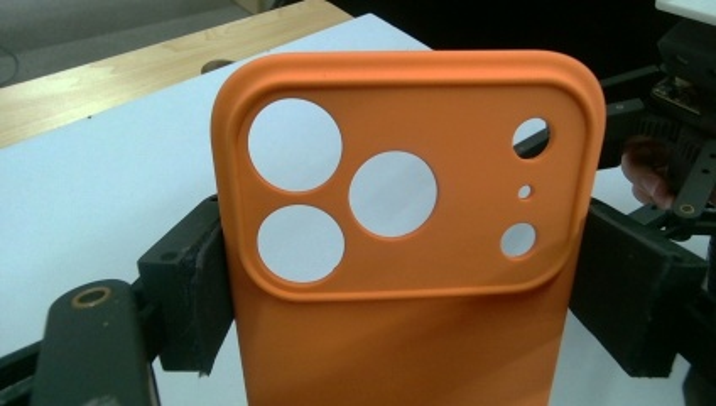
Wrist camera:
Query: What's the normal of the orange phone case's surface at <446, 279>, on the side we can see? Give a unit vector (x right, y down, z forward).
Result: (0.05, 0.30, -0.95)
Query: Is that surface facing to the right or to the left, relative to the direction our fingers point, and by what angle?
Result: right by 3 degrees
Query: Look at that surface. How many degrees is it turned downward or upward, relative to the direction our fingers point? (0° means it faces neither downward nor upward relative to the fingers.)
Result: 0 degrees
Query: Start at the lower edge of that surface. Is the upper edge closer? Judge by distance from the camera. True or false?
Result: true
